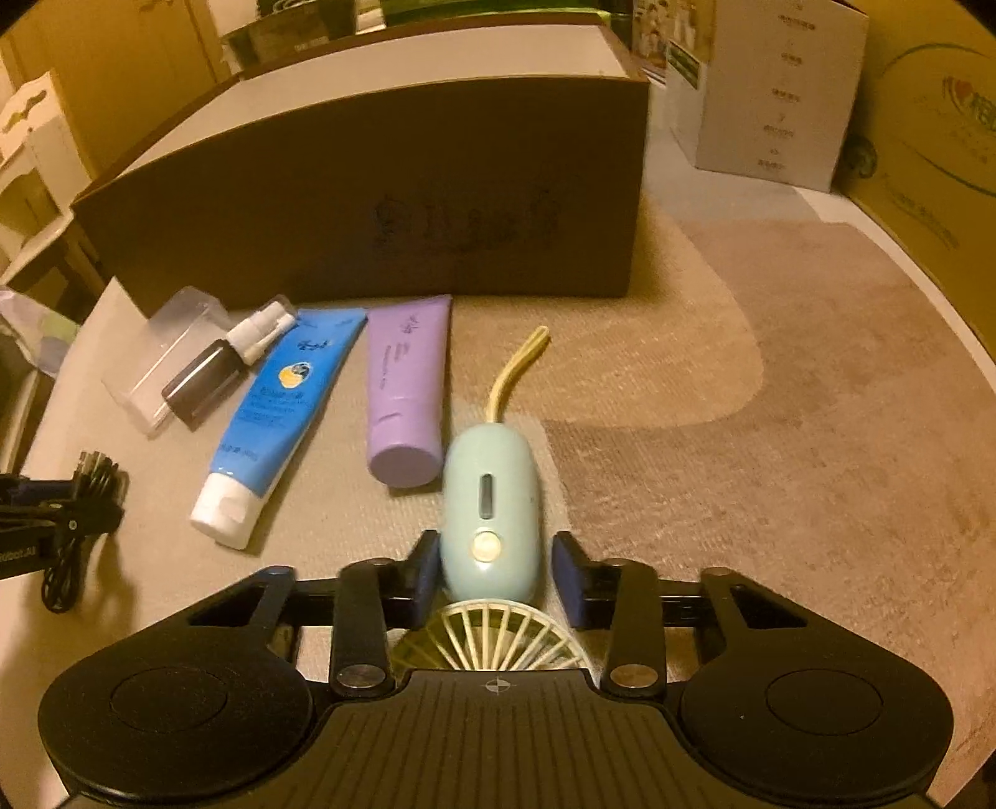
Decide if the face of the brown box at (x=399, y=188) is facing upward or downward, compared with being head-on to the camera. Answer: down
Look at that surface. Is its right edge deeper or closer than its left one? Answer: closer
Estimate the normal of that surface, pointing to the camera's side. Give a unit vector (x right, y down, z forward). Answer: x=-0.09, y=0.82, z=-0.56
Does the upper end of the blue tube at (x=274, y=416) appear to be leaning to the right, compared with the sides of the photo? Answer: yes
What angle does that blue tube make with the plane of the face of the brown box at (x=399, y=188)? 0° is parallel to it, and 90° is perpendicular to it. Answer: 80°
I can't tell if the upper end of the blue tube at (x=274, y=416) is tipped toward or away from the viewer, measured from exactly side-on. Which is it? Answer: away
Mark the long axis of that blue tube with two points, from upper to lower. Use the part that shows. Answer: (x=345, y=298) and (x=214, y=538)
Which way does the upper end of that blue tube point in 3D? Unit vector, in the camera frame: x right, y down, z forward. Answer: x=0.13, y=-0.71, z=0.69
